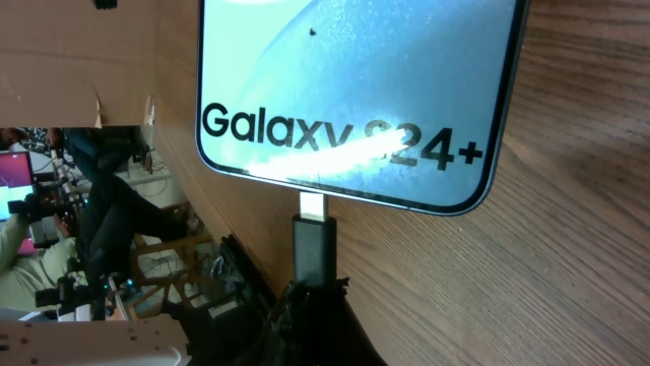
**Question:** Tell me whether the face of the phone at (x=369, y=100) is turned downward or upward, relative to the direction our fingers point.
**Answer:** up

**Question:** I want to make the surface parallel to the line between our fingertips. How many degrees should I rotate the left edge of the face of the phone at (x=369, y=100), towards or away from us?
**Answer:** turn it towards us by 21 degrees

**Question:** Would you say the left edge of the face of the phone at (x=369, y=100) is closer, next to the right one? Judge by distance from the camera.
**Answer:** no

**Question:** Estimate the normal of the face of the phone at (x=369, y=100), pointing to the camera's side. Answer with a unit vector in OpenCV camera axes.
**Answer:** x=-0.35, y=0.14, z=-0.92

